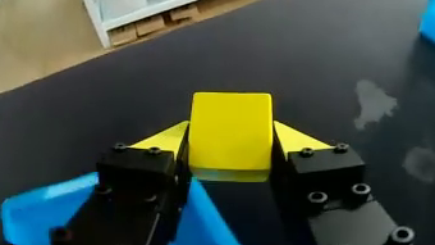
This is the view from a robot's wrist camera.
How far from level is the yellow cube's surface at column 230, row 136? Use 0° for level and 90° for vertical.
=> 14°
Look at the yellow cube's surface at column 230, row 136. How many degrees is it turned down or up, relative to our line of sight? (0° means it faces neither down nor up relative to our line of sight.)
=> up by 14°
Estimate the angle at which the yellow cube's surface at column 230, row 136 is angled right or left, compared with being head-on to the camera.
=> left by 3°
